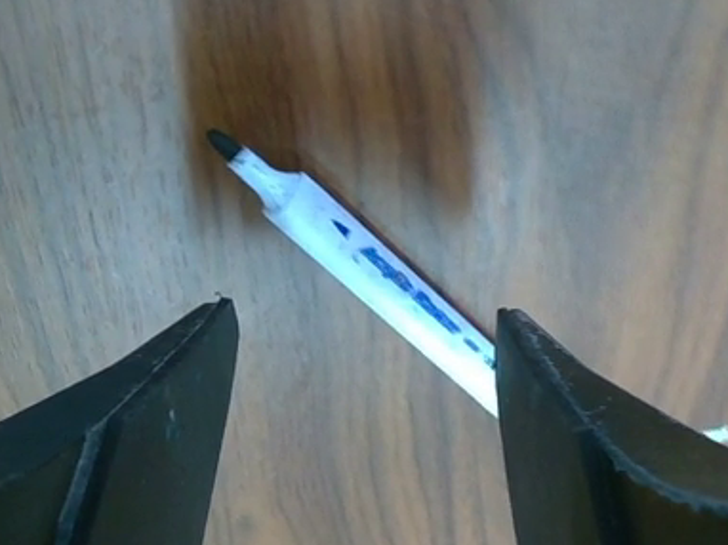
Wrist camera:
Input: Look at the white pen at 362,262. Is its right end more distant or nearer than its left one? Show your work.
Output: Ends: right 513,394; left 213,130
Axis, left to right (right, down, forward): (0.70, 0.61, 0.36)
Result: more distant
